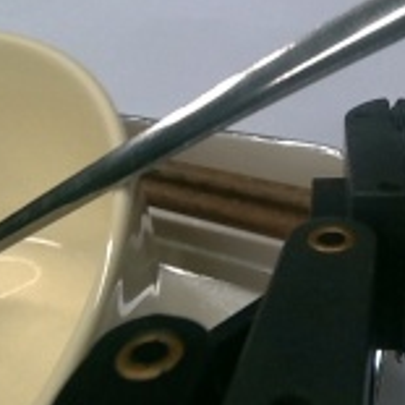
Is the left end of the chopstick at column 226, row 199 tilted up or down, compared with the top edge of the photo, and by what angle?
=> 12° up
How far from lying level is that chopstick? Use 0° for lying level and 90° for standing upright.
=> 7°
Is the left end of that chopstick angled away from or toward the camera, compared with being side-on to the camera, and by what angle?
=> 31° away
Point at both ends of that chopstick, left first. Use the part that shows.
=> column 140, row 180 and column 308, row 216
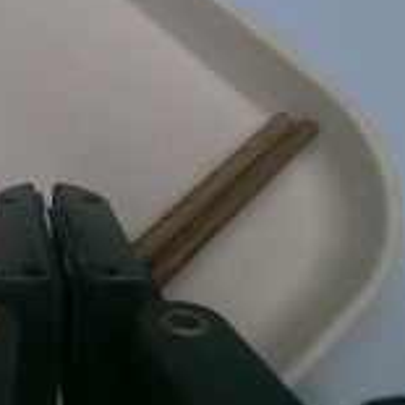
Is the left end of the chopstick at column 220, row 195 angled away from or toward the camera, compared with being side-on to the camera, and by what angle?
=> 30° toward
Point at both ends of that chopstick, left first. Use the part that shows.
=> column 142, row 267 and column 306, row 116
